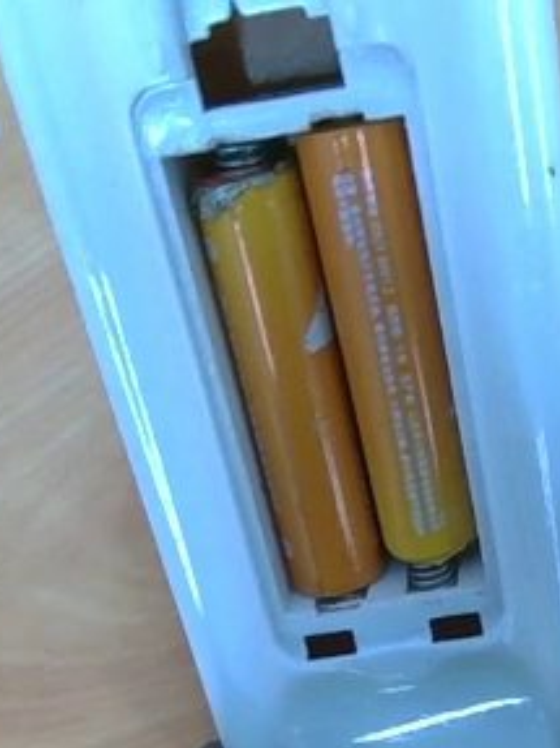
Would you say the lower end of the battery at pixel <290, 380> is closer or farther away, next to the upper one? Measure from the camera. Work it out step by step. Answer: Ends: lower <338, 596>; upper <237, 144>
Axis, upper to lower (right, down, forward): (0.20, 0.95, 0.25)
Result: Farther away
